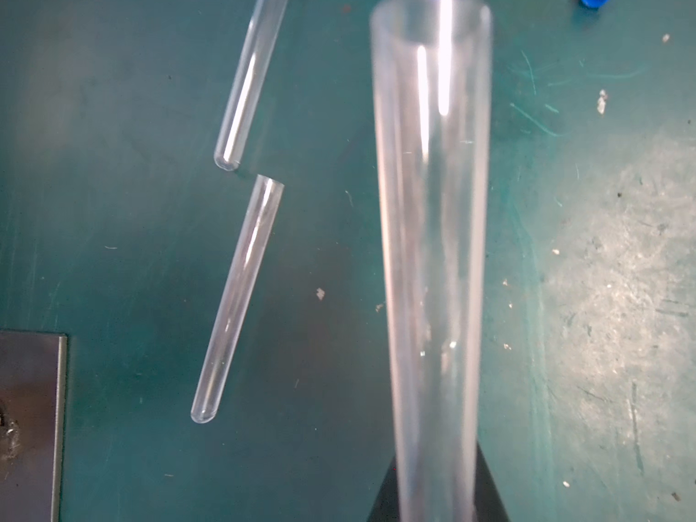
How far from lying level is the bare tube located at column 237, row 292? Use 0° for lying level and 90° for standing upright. 0 deg
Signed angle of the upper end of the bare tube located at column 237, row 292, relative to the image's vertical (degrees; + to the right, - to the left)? 16
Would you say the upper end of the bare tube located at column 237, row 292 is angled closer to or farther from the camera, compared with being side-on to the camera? Closer to the camera
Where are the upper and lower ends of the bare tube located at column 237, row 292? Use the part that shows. column 270, row 178 and column 201, row 422
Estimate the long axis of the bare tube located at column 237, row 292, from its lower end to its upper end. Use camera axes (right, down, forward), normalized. (0.29, -0.95, -0.08)
